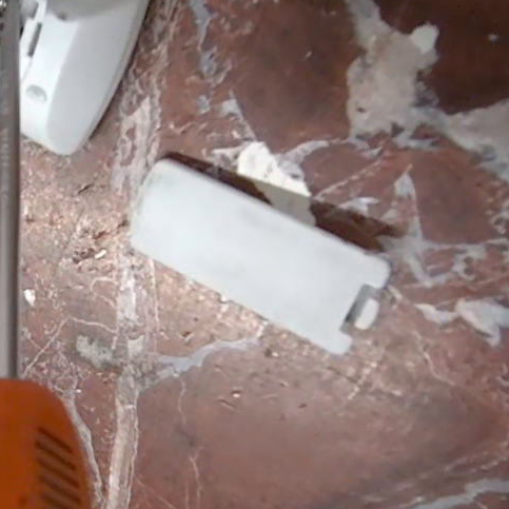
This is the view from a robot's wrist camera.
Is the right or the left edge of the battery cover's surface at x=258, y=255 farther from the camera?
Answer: the left edge
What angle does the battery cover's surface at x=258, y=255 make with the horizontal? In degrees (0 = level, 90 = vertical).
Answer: 8 deg
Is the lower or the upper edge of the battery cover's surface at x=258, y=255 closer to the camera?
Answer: the upper edge
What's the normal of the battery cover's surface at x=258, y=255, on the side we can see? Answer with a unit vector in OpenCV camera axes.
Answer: (-0.28, 0.23, -0.93)
